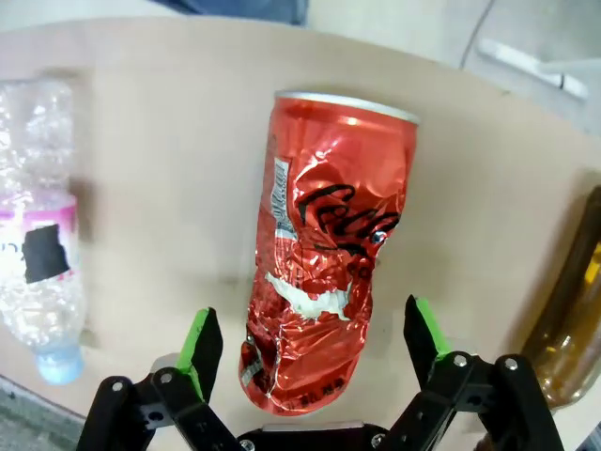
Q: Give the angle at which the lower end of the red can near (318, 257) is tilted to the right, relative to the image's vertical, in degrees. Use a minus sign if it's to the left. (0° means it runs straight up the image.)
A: -10
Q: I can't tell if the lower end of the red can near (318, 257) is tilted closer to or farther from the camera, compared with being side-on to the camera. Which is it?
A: farther
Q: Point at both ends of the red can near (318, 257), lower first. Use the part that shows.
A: (288, 417) and (346, 97)
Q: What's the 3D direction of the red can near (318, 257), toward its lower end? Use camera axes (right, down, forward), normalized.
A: x=-0.15, y=0.95, z=0.26
